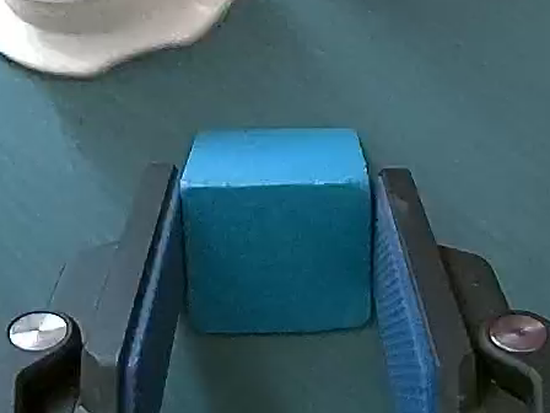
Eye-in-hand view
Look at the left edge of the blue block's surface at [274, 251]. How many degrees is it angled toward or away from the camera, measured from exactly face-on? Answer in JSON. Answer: {"direction": "none", "degrees": 0}
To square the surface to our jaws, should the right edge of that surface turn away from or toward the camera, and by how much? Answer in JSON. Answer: {"turn": "none", "degrees": 0}
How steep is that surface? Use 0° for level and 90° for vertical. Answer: 44 deg.
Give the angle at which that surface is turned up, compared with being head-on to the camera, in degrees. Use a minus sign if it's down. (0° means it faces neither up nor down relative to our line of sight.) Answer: -25
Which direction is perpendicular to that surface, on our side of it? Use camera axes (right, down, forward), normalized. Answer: [0.01, 0.36, -0.93]
